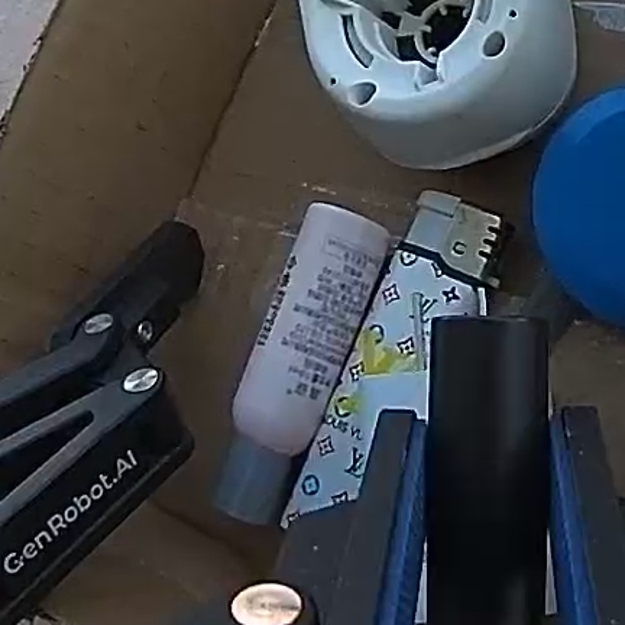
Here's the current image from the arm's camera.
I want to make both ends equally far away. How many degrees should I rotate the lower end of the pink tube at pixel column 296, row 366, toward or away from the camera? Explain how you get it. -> Ends: lower column 240, row 519; upper column 354, row 212
Axis, upper to lower (right, down, forward): x=-0.36, y=0.93, z=0.03
Result: Turn it toward the camera by 5 deg.
